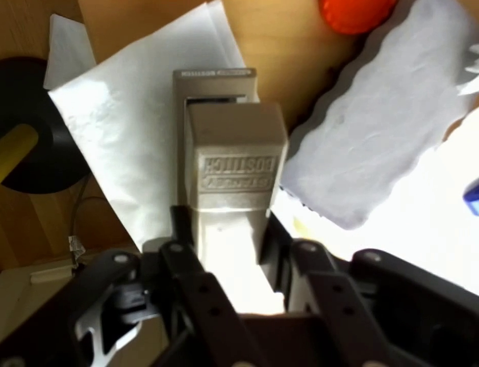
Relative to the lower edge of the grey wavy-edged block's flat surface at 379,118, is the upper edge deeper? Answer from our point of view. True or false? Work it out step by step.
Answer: Normal (right, down, forward): x=0.28, y=0.34, z=-0.90
Result: false
